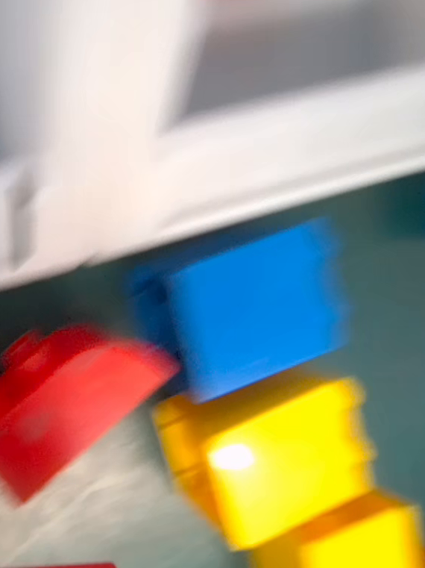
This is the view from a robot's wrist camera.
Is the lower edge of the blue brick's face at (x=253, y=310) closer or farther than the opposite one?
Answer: Farther
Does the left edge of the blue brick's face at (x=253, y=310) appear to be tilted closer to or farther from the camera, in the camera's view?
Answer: Closer
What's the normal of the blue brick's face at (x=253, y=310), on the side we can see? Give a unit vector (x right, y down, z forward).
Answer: x=0.50, y=0.11, z=-0.86
